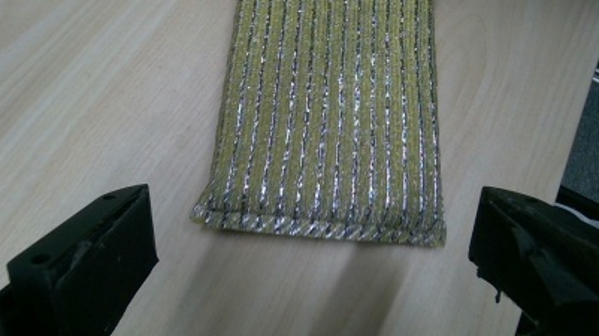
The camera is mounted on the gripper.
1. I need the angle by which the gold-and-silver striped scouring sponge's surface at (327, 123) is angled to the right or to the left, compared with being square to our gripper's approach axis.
5° right
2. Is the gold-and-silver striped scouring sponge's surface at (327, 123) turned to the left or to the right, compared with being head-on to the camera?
Right
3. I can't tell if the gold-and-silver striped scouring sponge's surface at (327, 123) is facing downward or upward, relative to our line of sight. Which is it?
Up
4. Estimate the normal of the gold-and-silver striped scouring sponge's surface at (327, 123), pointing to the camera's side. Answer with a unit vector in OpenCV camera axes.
x=0.12, y=-0.37, z=-0.92
